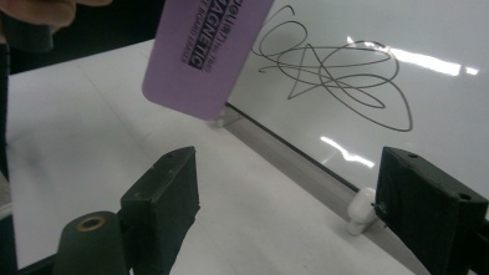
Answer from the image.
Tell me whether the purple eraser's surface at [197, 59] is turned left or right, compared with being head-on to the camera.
Left.
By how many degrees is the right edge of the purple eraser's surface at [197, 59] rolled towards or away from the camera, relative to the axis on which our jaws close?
4° towards.
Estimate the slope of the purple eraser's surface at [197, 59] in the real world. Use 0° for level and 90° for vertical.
72°.
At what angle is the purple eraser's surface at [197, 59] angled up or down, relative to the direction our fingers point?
6° down.
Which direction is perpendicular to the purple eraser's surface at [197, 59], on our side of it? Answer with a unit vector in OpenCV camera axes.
x=-0.14, y=0.36, z=-0.92
